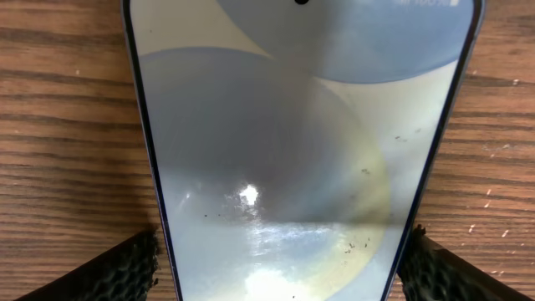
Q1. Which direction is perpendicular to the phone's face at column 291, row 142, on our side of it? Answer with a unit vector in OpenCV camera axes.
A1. (-0.01, 0.44, -0.90)

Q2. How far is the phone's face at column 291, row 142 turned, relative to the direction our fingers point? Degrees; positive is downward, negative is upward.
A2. 0

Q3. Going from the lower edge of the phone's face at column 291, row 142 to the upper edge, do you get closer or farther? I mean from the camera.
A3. closer

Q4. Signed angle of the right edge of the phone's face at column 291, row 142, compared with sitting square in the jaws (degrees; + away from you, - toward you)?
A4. 0

